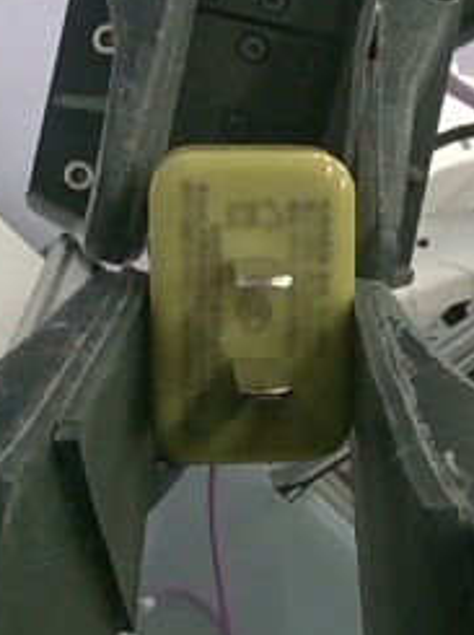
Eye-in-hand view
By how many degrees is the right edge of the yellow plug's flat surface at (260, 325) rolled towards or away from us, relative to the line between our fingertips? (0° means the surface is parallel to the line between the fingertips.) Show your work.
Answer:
Normal (right, down, forward): x=0.01, y=0.23, z=-0.97
Line between the fingertips: x=1.00, y=0.01, z=-0.06
Result: 4 degrees away.
